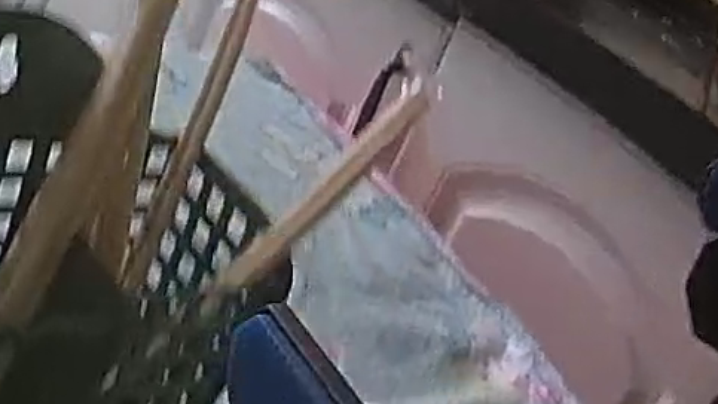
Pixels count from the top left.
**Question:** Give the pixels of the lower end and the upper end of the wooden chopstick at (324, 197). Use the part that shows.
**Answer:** (213, 302) and (429, 86)

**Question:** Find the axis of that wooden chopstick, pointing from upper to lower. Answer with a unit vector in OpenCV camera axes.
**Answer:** [-0.72, 0.69, 0.08]

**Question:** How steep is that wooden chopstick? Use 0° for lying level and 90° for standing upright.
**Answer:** 65 deg.

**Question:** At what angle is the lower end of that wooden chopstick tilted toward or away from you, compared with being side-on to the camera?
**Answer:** 6 deg away from me.

